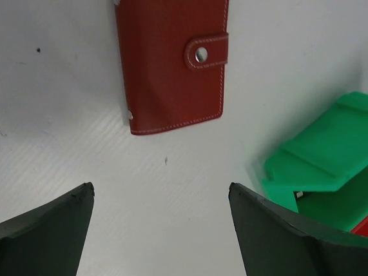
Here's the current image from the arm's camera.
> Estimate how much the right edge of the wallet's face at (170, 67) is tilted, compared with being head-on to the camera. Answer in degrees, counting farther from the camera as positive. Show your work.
Normal (right, down, forward): [0.47, 0.38, -0.79]
Result: 26
